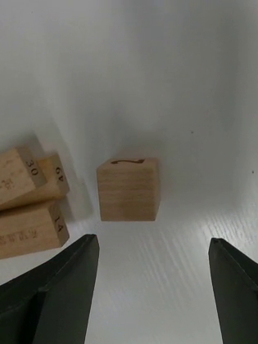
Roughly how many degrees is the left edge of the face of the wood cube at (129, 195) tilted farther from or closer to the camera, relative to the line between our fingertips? Farther from the camera by 5°.
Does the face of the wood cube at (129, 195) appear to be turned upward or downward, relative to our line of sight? Downward.
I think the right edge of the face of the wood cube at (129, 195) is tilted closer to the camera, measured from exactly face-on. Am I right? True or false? True.
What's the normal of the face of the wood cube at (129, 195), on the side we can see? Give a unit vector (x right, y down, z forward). [-0.17, 0.20, -0.97]
